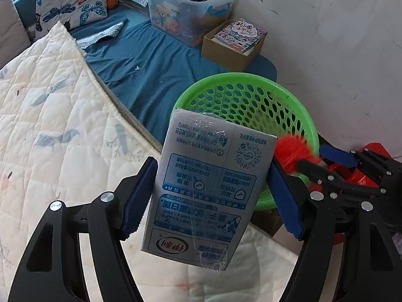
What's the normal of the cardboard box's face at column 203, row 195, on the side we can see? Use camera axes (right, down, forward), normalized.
[-0.01, 0.17, -0.99]

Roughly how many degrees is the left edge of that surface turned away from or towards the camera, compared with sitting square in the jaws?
Towards by 1°

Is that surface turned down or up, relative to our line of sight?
Down

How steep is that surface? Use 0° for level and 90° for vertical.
35°

